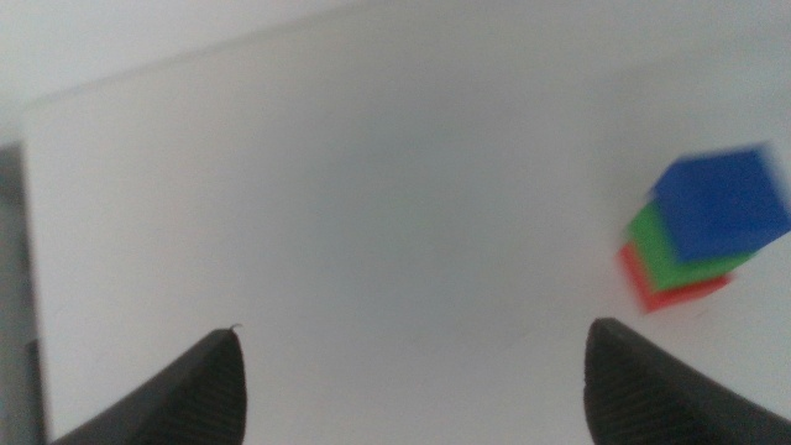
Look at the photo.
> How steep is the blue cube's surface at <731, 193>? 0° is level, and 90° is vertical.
2°
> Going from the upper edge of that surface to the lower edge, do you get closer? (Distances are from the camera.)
Yep
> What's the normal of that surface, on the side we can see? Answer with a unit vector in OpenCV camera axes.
(-0.12, -0.32, -0.94)
